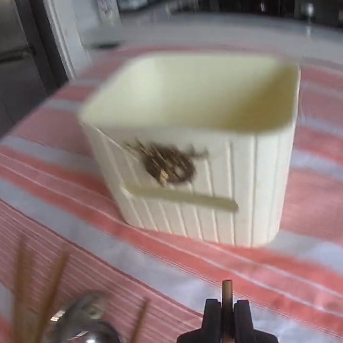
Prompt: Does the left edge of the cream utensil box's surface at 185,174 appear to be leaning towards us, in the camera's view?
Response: no

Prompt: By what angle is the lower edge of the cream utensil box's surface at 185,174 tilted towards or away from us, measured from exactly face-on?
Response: 47 degrees away

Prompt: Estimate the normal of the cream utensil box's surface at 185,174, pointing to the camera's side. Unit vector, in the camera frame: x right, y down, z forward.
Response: (-0.33, 0.69, -0.64)

